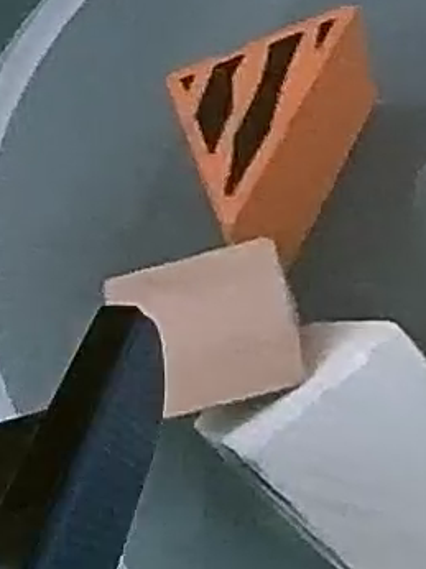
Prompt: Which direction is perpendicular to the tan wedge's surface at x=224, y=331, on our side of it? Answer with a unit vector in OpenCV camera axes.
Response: [-0.20, -0.56, -0.80]

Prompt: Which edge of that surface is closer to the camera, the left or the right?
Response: The right edge

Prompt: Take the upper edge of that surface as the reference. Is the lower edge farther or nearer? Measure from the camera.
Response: Nearer

